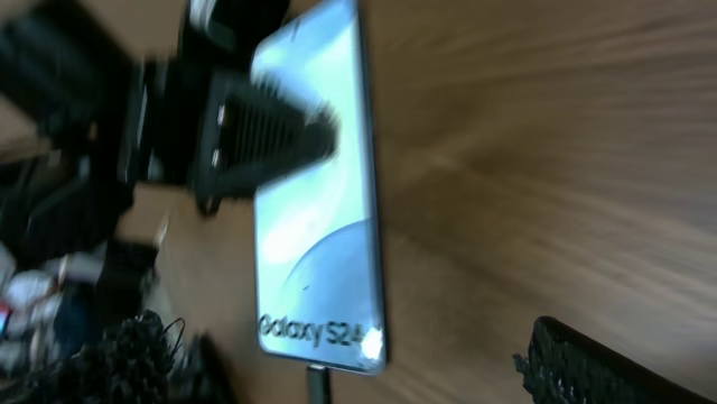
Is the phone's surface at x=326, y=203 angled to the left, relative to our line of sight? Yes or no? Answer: yes
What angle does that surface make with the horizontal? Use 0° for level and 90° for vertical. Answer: 16°
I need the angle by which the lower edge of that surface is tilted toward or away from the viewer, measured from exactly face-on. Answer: 3° toward
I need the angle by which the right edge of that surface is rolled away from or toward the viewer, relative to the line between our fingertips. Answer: 38° toward
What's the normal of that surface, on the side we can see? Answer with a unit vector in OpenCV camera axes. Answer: (-0.61, -0.05, -0.79)
